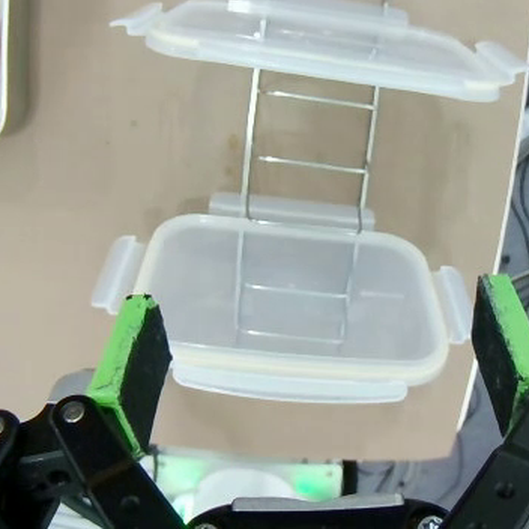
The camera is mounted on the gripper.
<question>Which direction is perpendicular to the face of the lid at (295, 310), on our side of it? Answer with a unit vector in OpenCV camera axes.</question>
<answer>x=0.12, y=-0.81, z=-0.57</answer>
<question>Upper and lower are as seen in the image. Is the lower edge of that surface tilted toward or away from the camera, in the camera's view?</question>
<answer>toward the camera</answer>
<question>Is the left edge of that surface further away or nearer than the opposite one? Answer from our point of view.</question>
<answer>nearer</answer>
